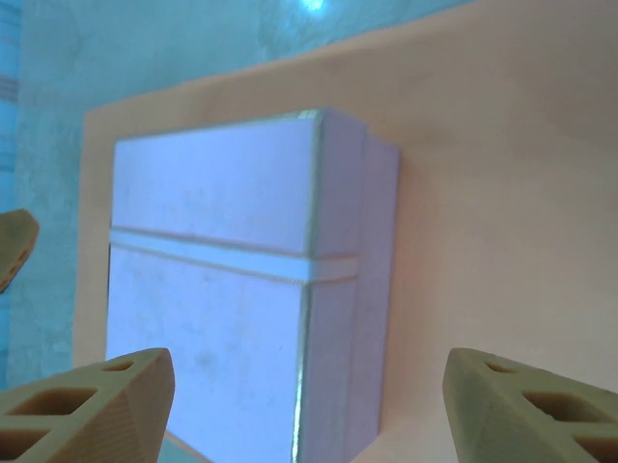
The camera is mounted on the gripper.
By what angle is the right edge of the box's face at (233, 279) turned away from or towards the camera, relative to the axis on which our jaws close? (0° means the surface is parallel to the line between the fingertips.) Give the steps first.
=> Normal (right, down, forward): x=-0.60, y=0.01, z=-0.80
Line between the fingertips: x=1.00, y=0.00, z=-0.01
Result: 37° towards
